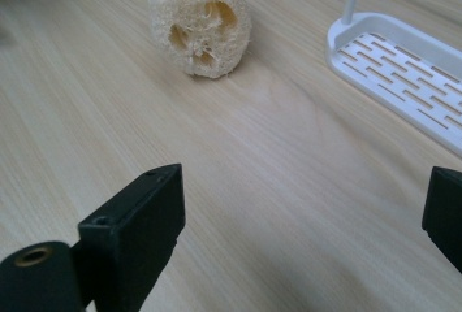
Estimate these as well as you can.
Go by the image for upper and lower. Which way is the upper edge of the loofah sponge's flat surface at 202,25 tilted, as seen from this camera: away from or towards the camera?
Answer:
towards
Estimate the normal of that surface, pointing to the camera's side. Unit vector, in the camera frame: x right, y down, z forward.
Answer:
x=0.19, y=0.64, z=-0.75
